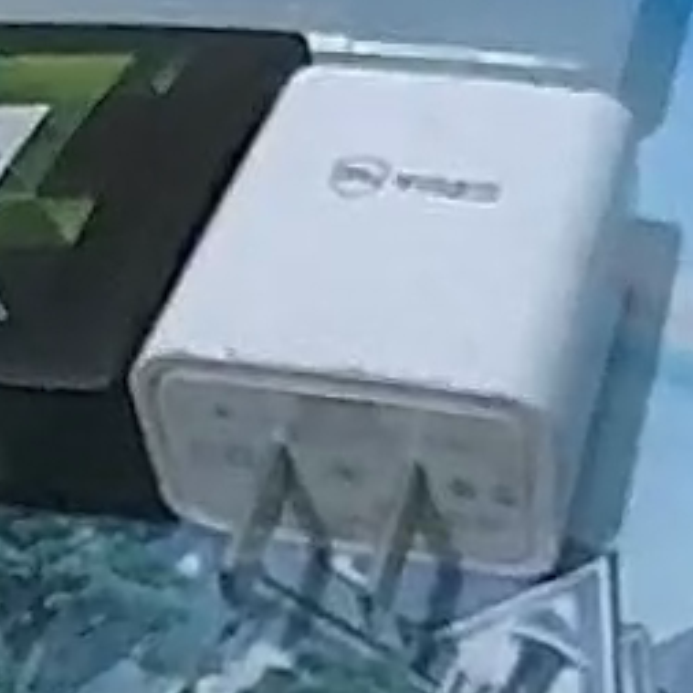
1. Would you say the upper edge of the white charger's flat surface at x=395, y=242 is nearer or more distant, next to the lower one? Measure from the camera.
more distant
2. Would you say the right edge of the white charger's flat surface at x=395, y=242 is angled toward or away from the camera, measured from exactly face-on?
toward the camera
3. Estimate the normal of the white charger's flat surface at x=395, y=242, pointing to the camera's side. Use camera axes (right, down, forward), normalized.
[-0.14, -0.68, -0.72]
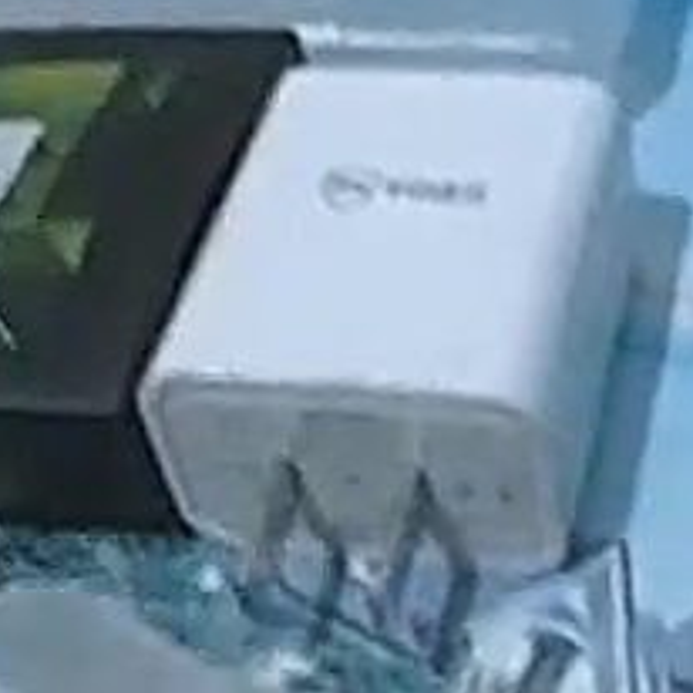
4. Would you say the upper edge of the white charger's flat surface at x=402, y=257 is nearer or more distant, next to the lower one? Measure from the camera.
more distant
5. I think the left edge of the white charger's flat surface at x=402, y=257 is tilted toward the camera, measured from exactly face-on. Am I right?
no
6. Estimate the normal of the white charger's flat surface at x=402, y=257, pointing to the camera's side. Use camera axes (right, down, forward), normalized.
[-0.21, -0.66, -0.72]
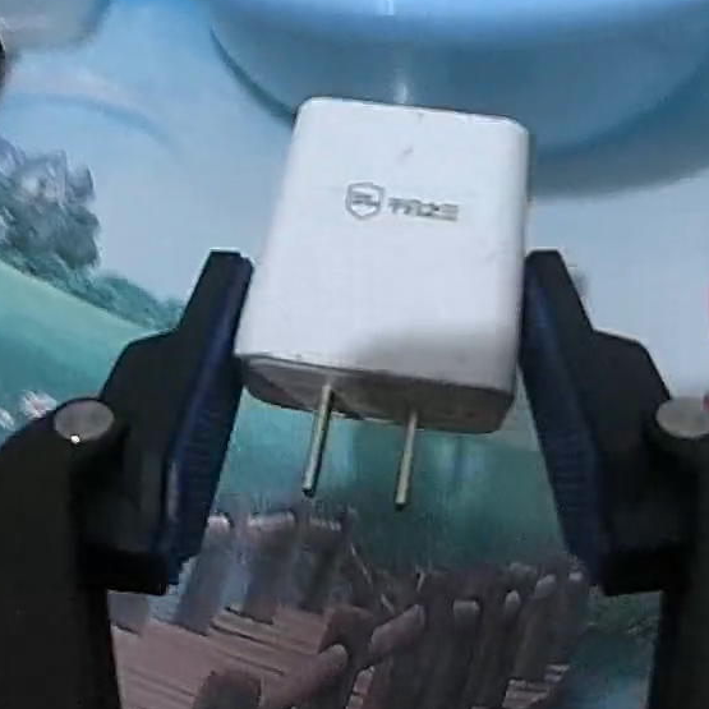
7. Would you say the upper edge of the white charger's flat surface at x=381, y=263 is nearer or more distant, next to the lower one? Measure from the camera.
more distant
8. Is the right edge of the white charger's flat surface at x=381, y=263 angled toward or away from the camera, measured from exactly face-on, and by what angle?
0°
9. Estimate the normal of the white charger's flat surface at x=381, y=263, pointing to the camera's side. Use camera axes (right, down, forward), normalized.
[-0.03, -0.37, -0.93]
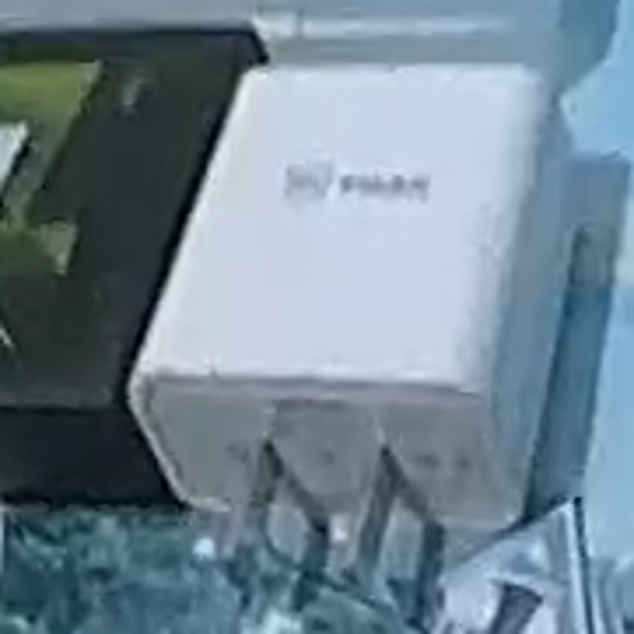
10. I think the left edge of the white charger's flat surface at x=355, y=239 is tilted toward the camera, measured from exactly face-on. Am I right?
no
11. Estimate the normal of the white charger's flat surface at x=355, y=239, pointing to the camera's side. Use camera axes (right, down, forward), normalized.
[-0.26, -0.61, -0.75]
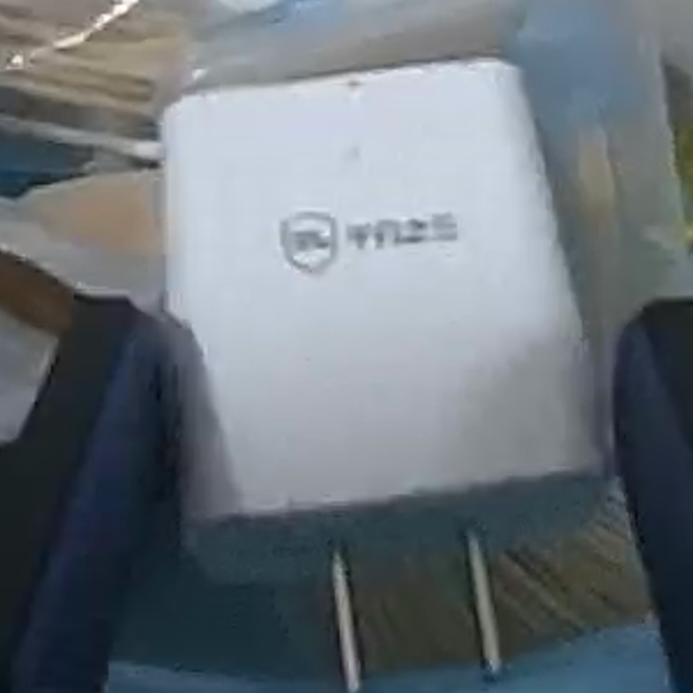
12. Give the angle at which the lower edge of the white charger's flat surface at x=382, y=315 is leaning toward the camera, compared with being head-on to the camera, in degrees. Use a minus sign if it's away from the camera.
23
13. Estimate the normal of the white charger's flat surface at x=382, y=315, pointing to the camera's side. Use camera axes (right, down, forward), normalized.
[-0.06, -0.36, -0.93]
